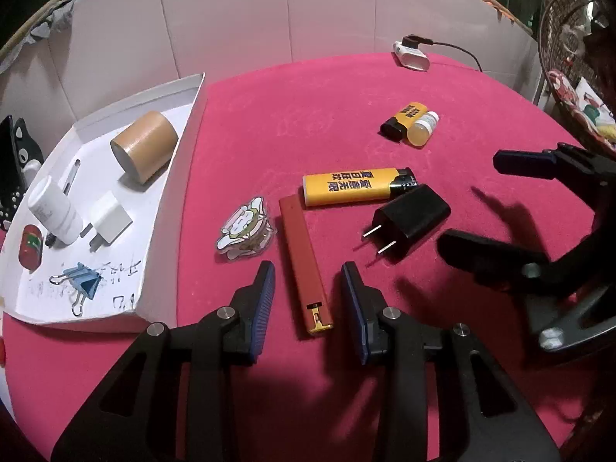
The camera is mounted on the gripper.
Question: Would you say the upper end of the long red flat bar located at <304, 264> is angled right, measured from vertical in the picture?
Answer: no

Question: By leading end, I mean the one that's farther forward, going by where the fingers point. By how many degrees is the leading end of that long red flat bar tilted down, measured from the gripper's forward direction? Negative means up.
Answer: -40

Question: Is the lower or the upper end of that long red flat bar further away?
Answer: upper

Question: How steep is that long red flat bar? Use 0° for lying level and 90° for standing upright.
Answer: 3°

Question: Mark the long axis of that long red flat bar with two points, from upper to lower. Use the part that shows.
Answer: <289, 195> and <320, 333>

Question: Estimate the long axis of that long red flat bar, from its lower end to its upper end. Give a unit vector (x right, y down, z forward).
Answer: [-0.21, -0.84, 0.49]

